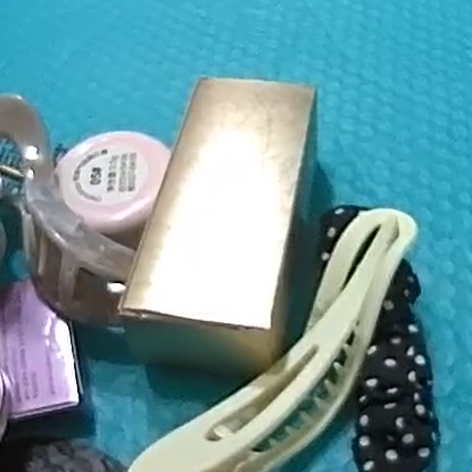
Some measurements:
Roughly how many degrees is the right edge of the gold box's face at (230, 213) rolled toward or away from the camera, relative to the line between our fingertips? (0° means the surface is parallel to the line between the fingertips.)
4° toward
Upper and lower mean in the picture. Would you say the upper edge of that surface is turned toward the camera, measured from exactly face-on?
nope
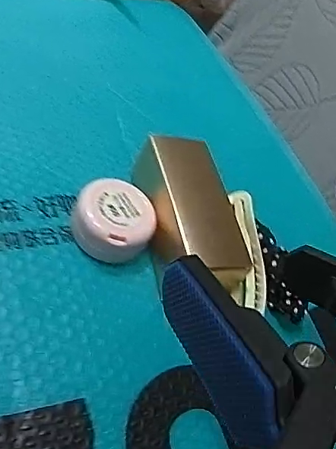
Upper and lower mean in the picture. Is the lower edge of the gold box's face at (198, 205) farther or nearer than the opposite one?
nearer
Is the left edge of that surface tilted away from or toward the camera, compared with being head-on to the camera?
toward
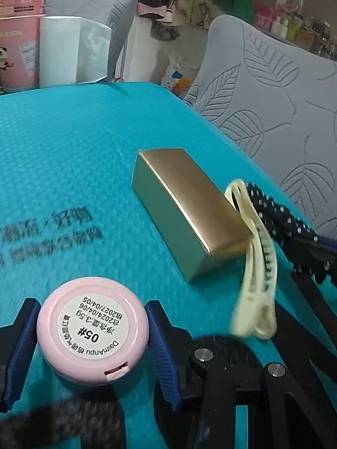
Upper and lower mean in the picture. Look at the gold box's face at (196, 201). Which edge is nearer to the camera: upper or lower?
lower
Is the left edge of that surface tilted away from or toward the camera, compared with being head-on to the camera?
toward
